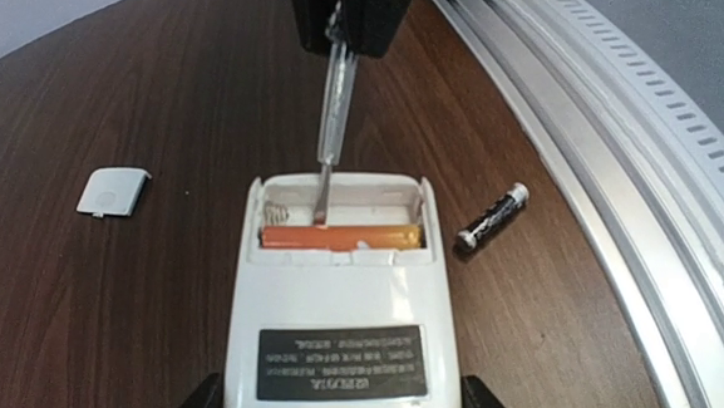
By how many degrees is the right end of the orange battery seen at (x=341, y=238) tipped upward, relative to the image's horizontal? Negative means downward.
1
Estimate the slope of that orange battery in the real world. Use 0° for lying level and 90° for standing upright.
11°.
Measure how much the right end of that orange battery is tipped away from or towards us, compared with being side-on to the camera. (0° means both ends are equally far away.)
1° away from us.
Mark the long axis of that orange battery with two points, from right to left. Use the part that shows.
(x=421, y=236) and (x=261, y=238)
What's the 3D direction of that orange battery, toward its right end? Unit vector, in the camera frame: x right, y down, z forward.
(1.00, -0.02, 0.07)
